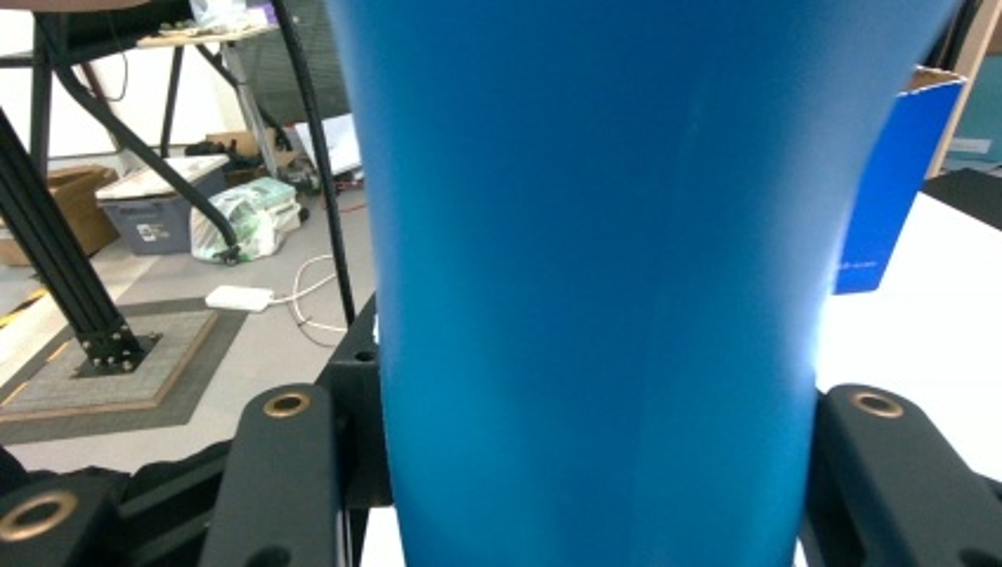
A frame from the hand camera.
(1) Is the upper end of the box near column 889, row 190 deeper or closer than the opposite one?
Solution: closer
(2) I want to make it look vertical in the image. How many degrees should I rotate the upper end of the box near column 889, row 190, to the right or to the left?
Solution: turn it to the left by 21 degrees
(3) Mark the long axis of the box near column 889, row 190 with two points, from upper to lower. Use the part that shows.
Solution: column 936, row 69 and column 849, row 295
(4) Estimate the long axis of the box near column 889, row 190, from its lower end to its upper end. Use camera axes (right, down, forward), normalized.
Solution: x=-0.06, y=-0.83, z=-0.55
